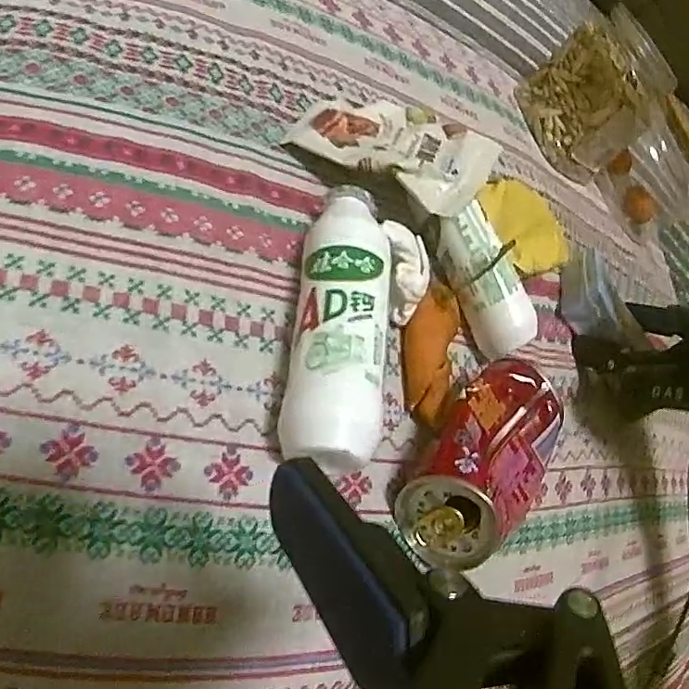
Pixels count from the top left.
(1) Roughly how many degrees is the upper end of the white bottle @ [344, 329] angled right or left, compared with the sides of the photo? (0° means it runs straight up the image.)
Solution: right by 6°
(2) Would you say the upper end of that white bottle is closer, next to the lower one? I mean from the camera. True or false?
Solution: false
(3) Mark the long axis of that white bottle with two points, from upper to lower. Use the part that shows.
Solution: [351, 186] and [323, 470]
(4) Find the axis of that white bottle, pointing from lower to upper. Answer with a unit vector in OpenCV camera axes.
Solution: [0.09, -0.87, 0.48]
